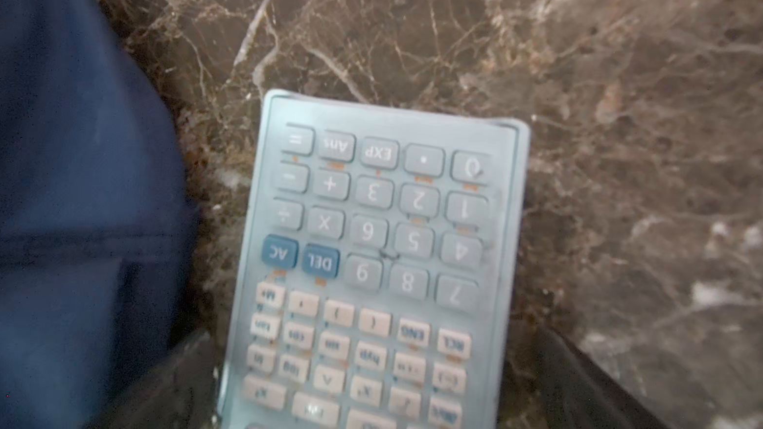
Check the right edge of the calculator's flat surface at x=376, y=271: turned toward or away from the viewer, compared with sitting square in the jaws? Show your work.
Normal (right, down, forward): (-0.13, 0.16, -0.98)
Line between the fingertips: (1.00, -0.01, 0.04)
Result: Toward.
